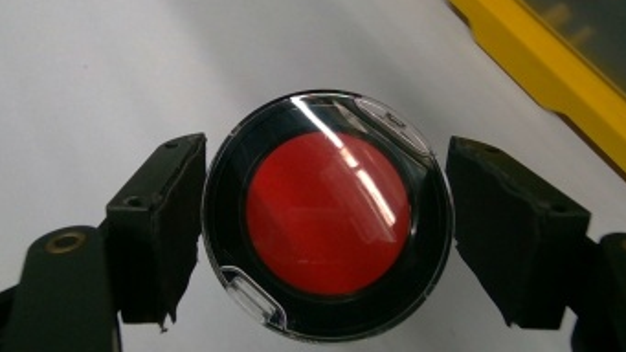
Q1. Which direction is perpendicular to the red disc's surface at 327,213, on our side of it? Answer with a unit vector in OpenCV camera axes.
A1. x=0.02, y=-0.19, z=-0.98

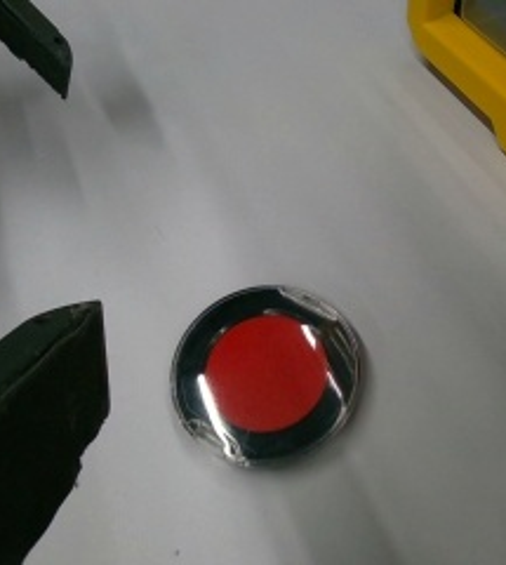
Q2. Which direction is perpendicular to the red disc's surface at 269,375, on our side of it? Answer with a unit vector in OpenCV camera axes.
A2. x=-0.20, y=-0.52, z=-0.83

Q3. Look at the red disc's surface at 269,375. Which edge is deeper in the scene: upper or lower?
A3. upper

